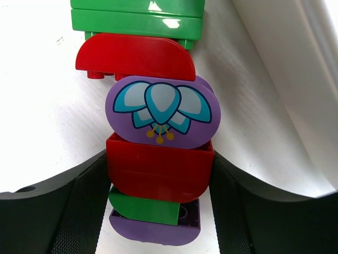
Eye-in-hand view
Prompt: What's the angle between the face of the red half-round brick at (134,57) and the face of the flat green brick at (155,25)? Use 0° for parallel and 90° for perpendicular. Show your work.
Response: Normal (right, down, forward): x=-0.10, y=0.32, z=-0.94
Other normal: x=-0.05, y=0.32, z=-0.95
Result: 3 degrees

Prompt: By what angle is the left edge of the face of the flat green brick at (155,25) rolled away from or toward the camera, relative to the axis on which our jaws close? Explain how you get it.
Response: Normal (right, down, forward): x=-0.05, y=0.32, z=-0.95
Line between the fingertips: x=1.00, y=0.01, z=0.00
Result: 3 degrees away

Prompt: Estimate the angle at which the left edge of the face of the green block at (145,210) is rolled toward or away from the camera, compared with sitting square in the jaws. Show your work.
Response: Normal (right, down, forward): x=-0.11, y=0.29, z=-0.95
Line between the fingertips: x=1.00, y=0.01, z=0.00
Result: 6 degrees away

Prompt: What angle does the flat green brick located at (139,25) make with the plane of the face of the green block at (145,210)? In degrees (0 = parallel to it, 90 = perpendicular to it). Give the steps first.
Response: Ends: left (72,18); right (201,31)
Axis, right to left (right, down, forward): x=-0.99, y=-0.11, z=0.04
Other normal: x=-0.11, y=0.29, z=-0.95
Result: 2 degrees

